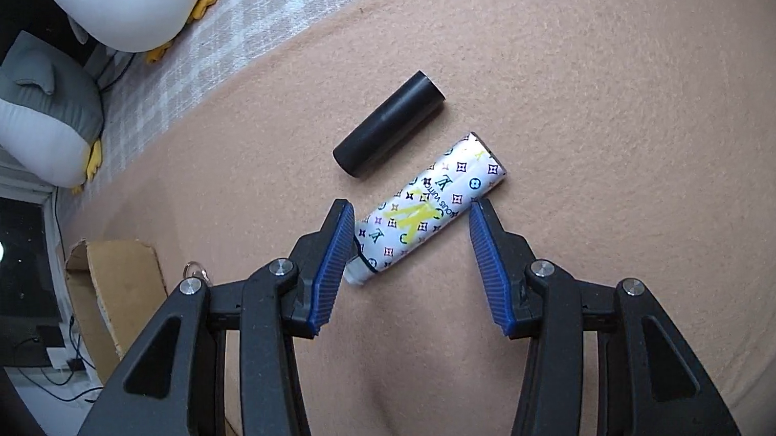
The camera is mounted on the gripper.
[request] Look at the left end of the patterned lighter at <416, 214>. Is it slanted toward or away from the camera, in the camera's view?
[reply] Away.
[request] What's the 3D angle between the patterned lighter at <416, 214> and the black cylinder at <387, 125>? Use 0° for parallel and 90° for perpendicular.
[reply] 1°.
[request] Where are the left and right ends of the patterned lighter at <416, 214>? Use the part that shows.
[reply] <341, 274> and <489, 150>
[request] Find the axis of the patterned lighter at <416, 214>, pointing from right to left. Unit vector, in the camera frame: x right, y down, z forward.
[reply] [-0.72, 0.62, 0.31]
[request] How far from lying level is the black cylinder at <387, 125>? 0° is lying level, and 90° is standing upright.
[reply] 1°.
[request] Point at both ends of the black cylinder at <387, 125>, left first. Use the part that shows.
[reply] <341, 167> and <433, 84>
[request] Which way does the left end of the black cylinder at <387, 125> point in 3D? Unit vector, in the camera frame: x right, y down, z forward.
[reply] [-0.73, 0.61, 0.32]
